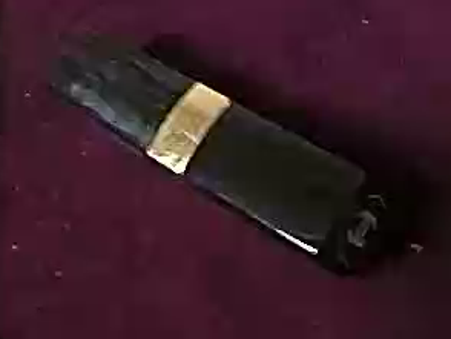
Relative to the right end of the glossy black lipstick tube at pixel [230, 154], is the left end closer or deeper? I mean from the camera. Deeper.
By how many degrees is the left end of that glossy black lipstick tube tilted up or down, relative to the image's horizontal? 30 deg up.
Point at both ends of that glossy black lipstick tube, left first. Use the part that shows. [63, 50] and [402, 249]
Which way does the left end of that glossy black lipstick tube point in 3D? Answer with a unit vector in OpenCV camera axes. x=-0.73, y=-0.45, z=0.52
